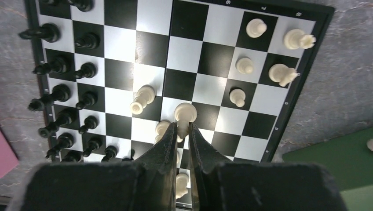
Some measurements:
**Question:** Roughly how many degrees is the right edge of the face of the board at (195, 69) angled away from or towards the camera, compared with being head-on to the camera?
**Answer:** 1° towards

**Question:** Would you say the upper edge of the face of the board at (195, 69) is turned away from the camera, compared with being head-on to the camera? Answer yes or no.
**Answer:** no

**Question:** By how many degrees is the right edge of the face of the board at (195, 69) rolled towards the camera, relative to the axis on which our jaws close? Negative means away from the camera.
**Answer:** 4

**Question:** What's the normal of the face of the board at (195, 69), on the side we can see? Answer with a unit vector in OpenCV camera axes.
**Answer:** (-0.06, 0.39, -0.92)

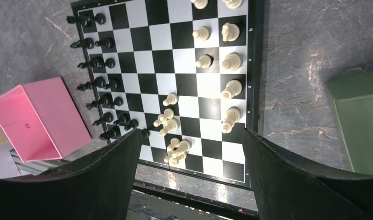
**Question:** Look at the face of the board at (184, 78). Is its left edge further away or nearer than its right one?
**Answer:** further away

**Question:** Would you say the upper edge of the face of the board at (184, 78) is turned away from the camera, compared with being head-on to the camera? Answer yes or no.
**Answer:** no

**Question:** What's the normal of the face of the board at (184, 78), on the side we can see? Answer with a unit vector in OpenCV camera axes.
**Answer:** (-0.44, 0.35, -0.83)

